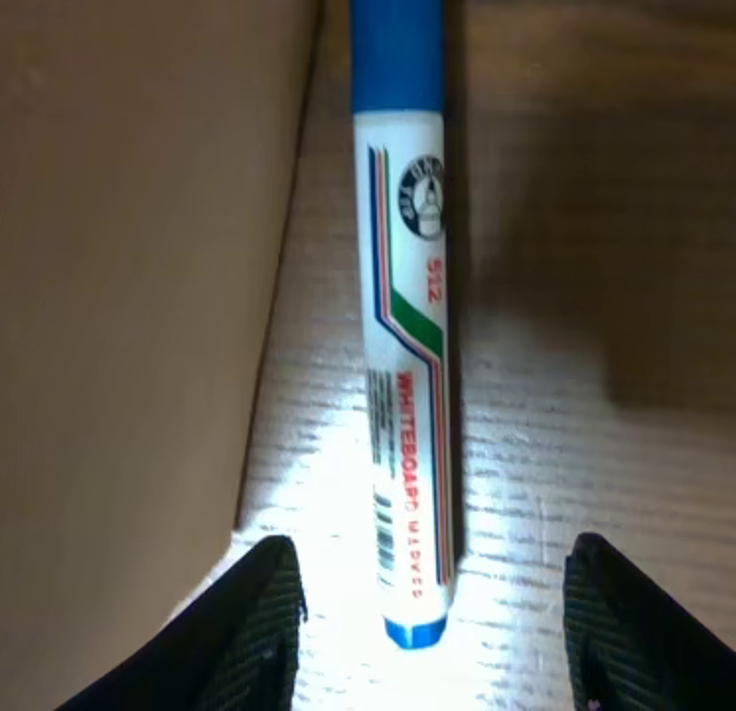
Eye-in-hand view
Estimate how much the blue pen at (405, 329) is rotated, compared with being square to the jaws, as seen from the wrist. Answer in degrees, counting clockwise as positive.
-2
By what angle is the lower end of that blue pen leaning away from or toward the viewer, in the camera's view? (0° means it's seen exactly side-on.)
17 deg away
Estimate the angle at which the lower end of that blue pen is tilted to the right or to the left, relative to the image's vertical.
2 deg right
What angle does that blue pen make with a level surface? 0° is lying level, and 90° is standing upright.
1 deg
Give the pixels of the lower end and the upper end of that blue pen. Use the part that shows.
(419, 648) and (392, 0)
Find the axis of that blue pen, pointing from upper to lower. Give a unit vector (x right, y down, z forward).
(0.06, 0.96, 0.27)
